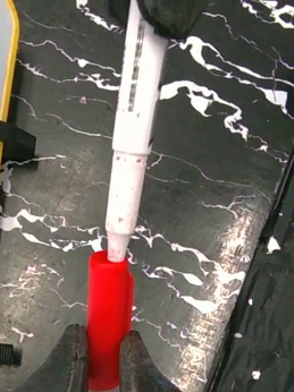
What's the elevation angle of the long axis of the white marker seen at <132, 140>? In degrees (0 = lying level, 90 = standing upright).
38 deg
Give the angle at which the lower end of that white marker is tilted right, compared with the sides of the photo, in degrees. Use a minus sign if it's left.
-8
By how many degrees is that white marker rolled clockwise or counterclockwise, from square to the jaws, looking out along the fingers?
clockwise by 7 deg
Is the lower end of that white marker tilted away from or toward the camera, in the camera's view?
away
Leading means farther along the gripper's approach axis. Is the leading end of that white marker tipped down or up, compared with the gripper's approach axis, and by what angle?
up by 68 deg
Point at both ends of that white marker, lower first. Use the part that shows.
<116, 262> and <151, 2>
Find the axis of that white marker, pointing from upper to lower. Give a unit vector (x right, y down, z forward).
[-0.14, 0.94, 0.30]
